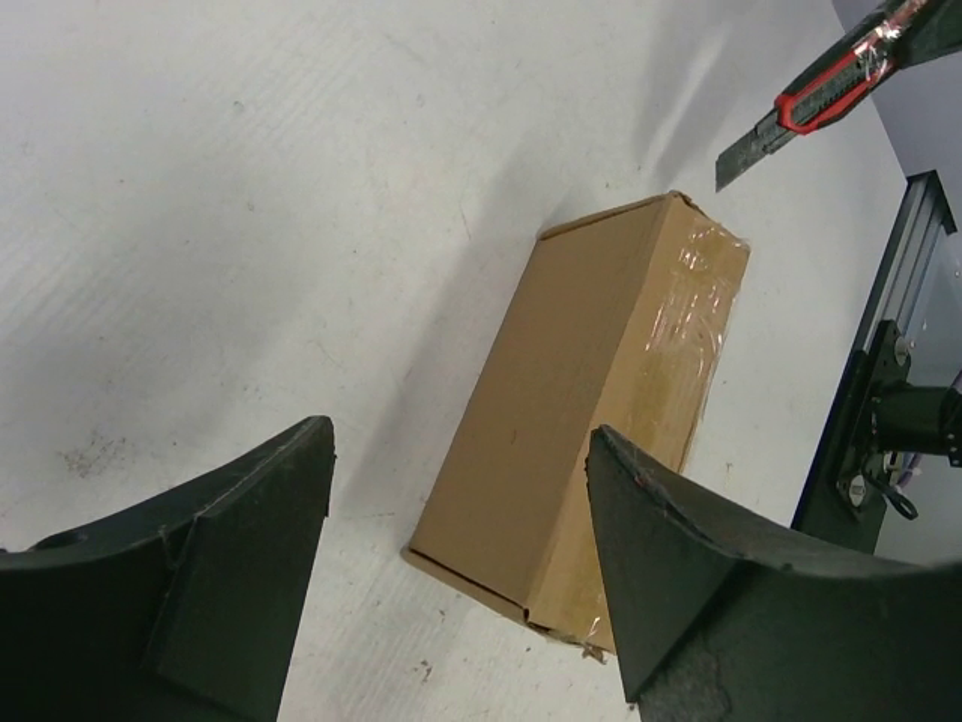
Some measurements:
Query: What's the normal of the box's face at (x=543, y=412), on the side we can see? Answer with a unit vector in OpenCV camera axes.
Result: x=-0.74, y=-0.47, z=-0.49
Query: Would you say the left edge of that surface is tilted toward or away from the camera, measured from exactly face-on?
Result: away
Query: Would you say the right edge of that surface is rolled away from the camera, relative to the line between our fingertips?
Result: no
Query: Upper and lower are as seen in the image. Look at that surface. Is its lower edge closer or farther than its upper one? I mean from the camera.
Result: closer
